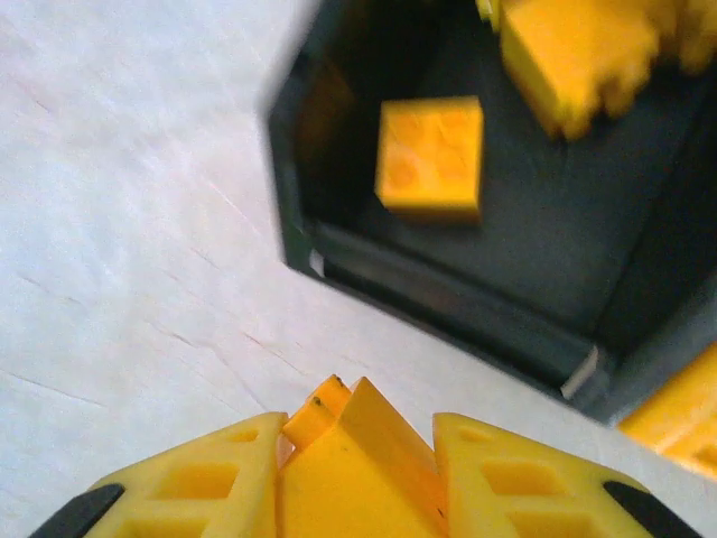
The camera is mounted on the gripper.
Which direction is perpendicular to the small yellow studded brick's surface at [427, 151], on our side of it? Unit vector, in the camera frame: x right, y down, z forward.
[-0.28, -0.04, -0.96]
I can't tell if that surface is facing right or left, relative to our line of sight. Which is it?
left
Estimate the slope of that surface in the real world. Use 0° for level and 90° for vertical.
4 degrees
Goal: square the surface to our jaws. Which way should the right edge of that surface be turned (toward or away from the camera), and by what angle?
turn it away from the camera by 16 degrees
